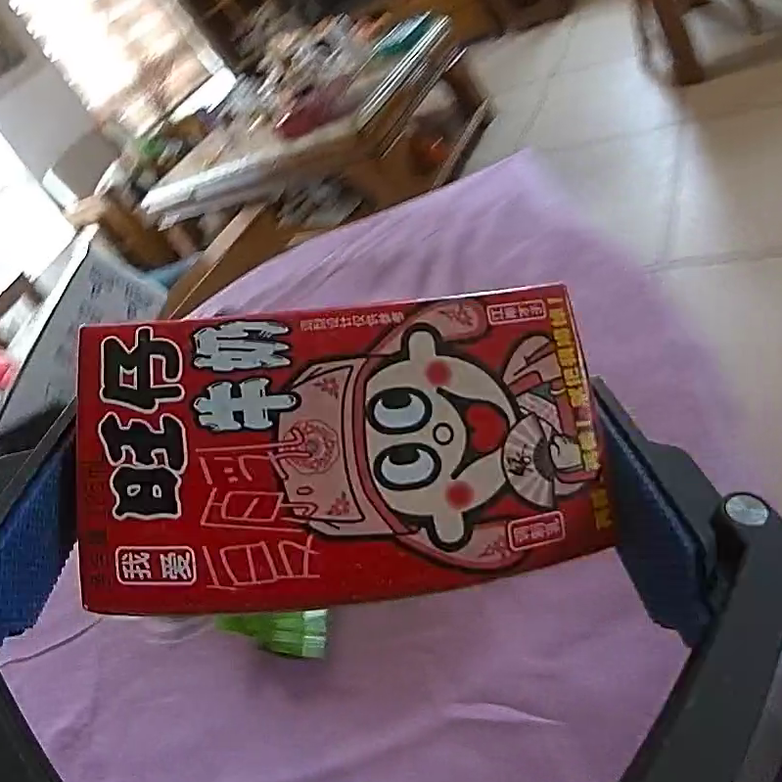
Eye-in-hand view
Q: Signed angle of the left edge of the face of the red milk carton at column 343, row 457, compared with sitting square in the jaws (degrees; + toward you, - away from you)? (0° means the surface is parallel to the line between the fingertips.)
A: 2
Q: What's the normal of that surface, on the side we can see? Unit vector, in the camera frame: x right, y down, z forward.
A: [0.12, -0.24, -0.96]
